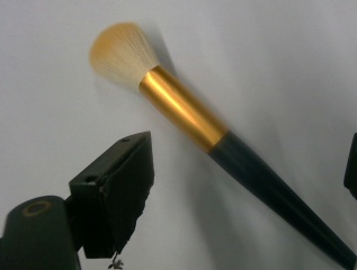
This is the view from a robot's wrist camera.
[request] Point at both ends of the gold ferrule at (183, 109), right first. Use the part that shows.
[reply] (218, 141) and (145, 74)
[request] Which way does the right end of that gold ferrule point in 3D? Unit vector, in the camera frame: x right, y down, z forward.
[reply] x=0.73, y=0.68, z=-0.07
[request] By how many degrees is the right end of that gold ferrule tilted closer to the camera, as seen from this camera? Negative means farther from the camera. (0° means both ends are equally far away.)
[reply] 8
